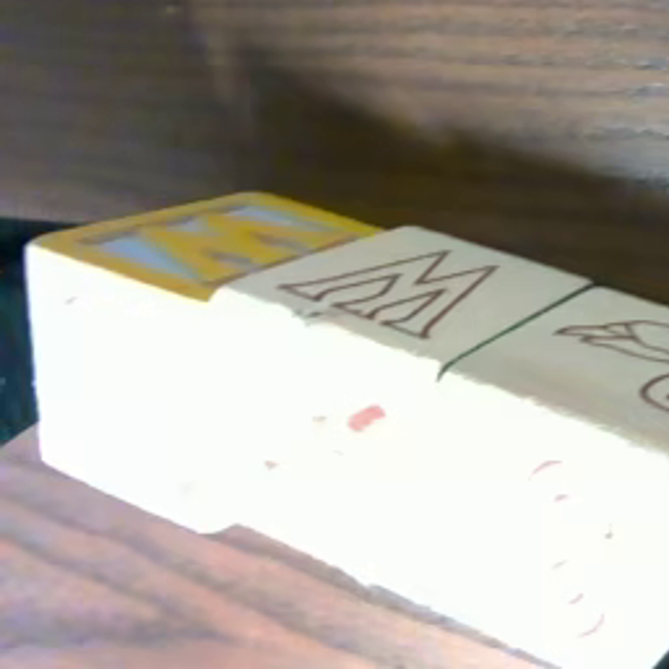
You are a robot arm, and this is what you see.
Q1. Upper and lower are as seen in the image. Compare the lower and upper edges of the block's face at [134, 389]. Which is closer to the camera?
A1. Upper

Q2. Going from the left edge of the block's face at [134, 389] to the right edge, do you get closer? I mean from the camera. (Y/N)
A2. Y

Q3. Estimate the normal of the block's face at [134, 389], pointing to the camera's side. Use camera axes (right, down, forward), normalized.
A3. [-0.72, 0.28, -0.64]

